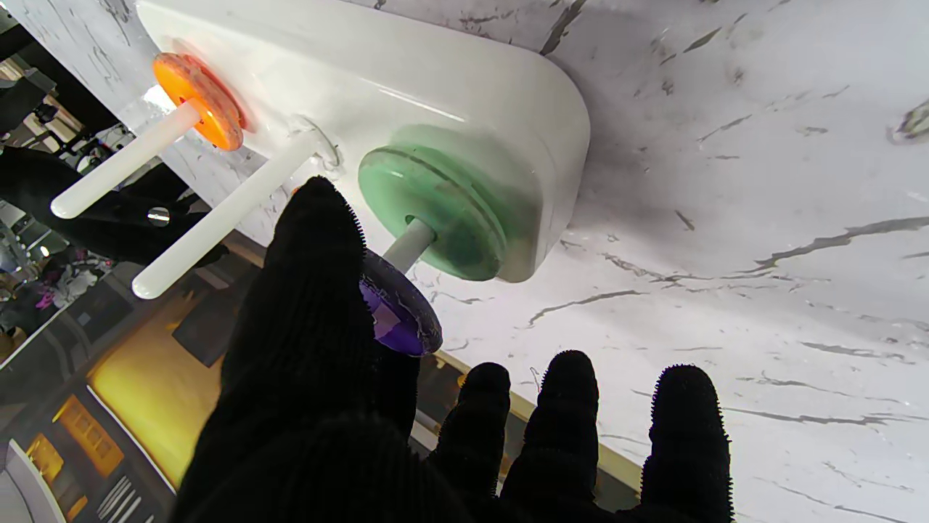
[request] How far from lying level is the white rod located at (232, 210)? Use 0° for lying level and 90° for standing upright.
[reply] 90°
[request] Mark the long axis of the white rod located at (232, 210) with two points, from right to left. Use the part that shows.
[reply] (316, 135) and (138, 296)
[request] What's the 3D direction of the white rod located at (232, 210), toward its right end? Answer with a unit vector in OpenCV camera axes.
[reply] x=0.57, y=-0.73, z=0.39
